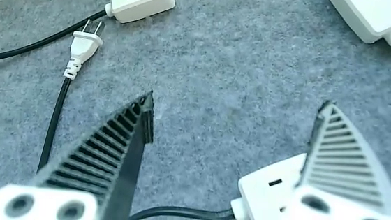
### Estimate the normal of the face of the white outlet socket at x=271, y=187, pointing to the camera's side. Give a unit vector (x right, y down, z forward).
x=-0.23, y=-0.34, z=-0.91

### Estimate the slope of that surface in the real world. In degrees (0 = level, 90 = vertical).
3 degrees

